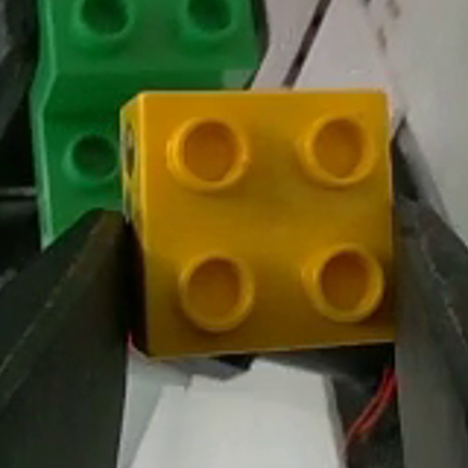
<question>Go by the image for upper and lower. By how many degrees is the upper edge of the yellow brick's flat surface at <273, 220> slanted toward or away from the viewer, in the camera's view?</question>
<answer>0 degrees.</answer>
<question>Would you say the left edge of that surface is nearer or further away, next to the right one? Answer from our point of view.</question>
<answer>Nearer.</answer>
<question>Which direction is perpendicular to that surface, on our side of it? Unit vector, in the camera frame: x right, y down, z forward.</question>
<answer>[0.18, 0.02, -0.98]</answer>
